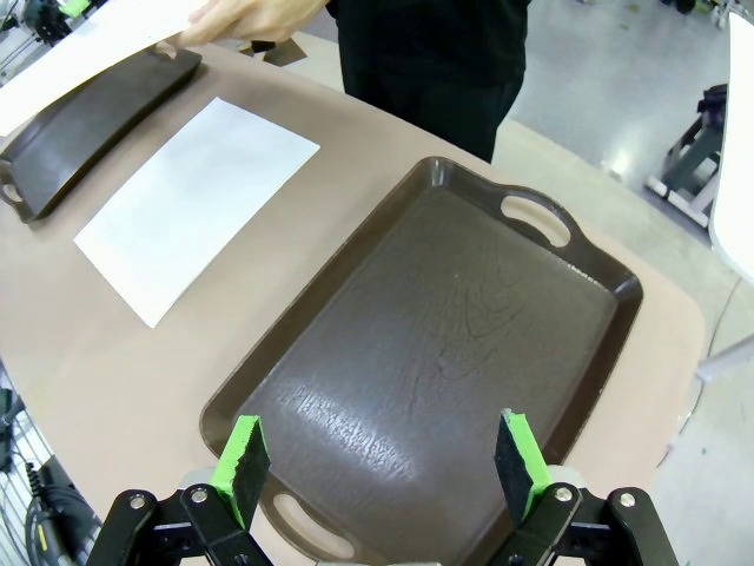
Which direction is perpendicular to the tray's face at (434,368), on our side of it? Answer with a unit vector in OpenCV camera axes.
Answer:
(-0.04, -0.43, -0.90)
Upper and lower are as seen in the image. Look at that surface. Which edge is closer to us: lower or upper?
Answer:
the lower edge
